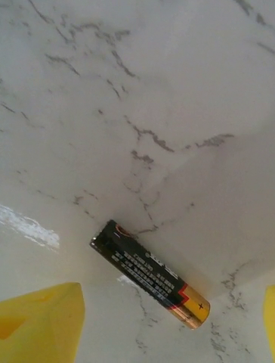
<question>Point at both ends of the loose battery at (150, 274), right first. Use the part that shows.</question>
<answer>(205, 321) and (99, 230)</answer>
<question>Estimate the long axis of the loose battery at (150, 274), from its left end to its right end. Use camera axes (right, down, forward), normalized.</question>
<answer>[0.73, 0.68, 0.06]</answer>
